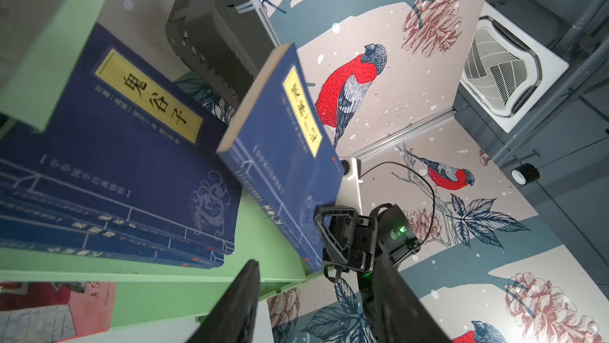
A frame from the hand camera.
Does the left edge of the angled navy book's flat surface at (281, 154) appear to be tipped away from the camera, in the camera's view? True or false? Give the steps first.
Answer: Normal (right, down, forward): x=0.90, y=0.01, z=-0.43
Result: false
